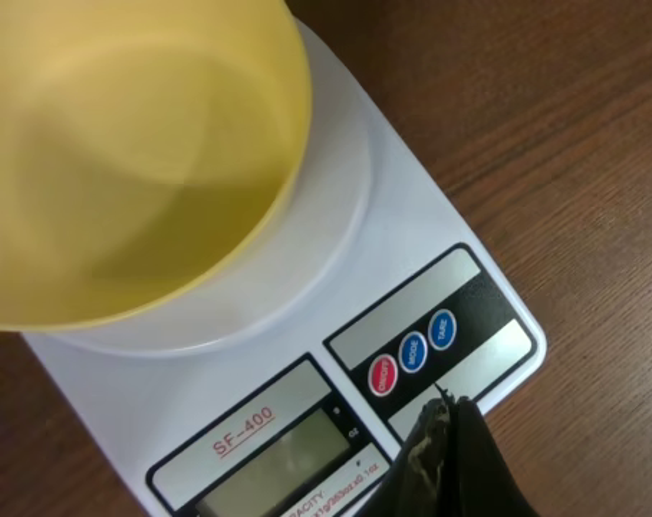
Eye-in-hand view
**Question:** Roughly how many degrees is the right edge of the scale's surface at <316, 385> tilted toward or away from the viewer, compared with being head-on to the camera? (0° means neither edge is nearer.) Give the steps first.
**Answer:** Normal (right, down, forward): x=-0.07, y=-0.12, z=-0.99
Result: toward the viewer by 5 deg

